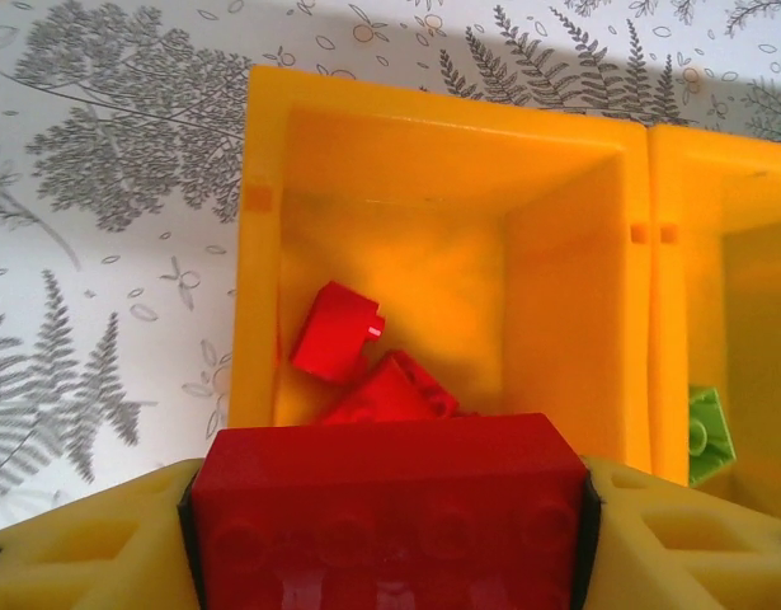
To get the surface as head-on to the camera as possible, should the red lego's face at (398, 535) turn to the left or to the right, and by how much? turn it left by 7°
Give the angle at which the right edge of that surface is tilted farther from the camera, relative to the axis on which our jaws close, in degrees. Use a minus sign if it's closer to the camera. 5
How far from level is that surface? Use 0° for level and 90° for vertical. 16°
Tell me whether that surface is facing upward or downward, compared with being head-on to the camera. down
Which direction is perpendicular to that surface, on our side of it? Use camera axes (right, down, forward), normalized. [0.09, 0.15, -0.98]
